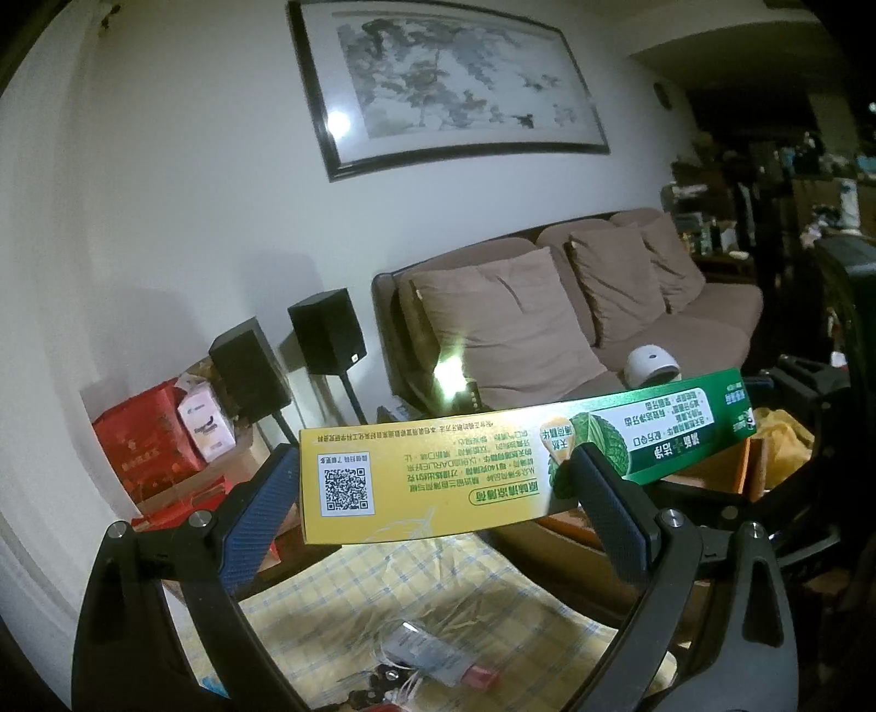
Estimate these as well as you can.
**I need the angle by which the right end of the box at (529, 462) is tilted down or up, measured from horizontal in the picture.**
12° up

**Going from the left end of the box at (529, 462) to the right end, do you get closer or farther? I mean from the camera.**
farther

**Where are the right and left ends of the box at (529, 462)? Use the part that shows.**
(748, 394) and (299, 490)

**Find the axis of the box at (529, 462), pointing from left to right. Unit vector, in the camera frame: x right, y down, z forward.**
(0.99, -0.10, 0.14)

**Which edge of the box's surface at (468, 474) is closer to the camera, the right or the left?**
the left edge

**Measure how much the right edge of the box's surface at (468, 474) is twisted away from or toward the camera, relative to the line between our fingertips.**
4° away from the camera

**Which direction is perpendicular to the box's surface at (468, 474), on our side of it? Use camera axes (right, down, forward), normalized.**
(0.09, -0.45, -0.89)

